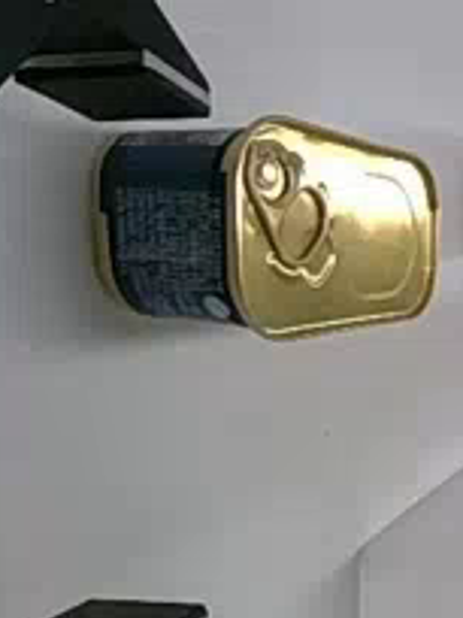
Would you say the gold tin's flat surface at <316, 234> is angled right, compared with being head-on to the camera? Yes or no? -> Yes.
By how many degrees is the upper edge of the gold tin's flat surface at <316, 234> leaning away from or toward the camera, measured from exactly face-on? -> 1 degree toward the camera.
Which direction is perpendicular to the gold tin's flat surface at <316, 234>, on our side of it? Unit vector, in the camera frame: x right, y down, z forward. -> (0.70, 0.06, -0.71)
